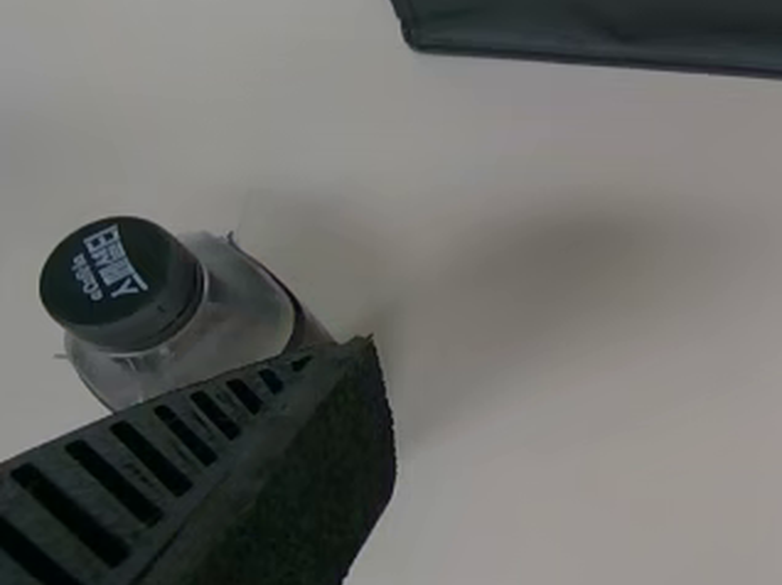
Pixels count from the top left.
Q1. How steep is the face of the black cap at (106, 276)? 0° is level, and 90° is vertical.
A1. 1 deg

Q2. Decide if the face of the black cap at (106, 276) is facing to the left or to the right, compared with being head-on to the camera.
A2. left

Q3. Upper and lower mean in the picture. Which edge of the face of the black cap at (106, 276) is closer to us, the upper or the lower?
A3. lower

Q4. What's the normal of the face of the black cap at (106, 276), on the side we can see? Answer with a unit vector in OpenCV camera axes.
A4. x=-0.27, y=-0.41, z=-0.87

